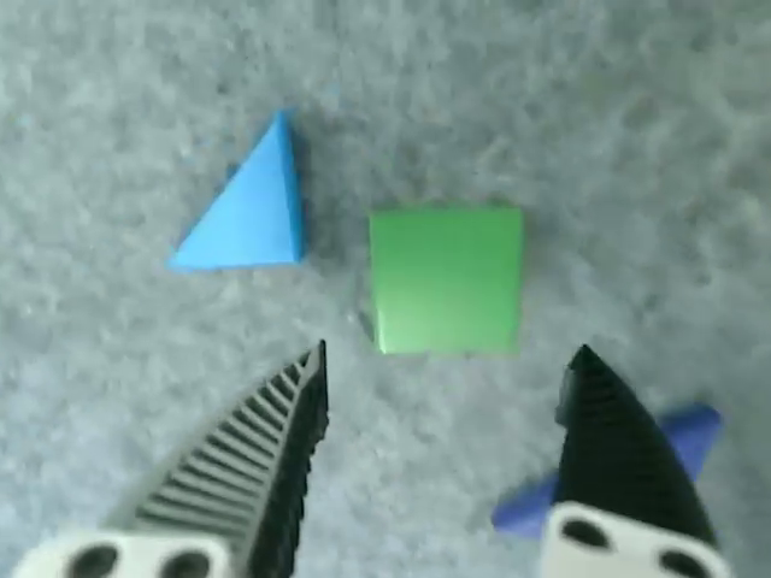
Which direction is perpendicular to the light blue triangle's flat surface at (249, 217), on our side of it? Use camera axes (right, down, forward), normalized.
[-0.07, 0.26, -0.96]
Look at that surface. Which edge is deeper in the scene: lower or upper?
lower
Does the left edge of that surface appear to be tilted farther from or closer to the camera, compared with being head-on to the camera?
farther
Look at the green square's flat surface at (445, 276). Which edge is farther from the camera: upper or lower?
lower
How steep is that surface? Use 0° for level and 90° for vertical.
1 degree
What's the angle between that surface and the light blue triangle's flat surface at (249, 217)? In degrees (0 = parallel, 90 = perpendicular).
4 degrees
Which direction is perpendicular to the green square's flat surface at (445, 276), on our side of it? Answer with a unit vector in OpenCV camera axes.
[-0.05, 0.32, -0.95]
